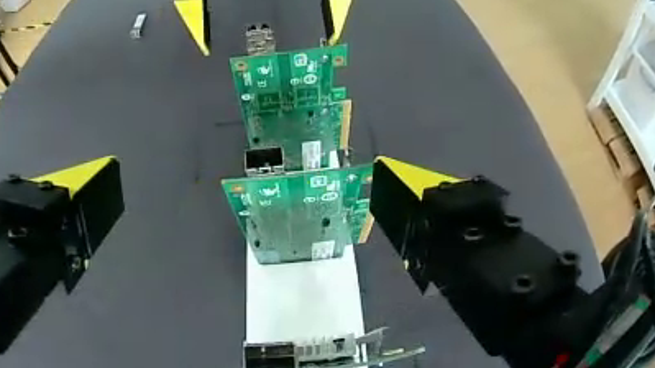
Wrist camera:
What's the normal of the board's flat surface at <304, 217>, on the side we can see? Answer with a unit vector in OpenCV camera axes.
[0.15, 0.87, -0.48]
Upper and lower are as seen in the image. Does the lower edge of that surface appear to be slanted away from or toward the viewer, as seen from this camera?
Away
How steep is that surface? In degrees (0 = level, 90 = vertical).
89 degrees
